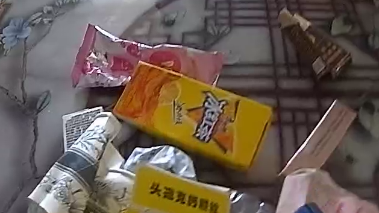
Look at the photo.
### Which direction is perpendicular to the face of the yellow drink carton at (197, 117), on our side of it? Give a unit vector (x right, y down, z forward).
x=-0.22, y=-0.37, z=-0.90

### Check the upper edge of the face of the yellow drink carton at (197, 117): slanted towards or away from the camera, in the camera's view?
away

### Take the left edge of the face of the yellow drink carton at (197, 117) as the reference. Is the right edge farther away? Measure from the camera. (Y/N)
N

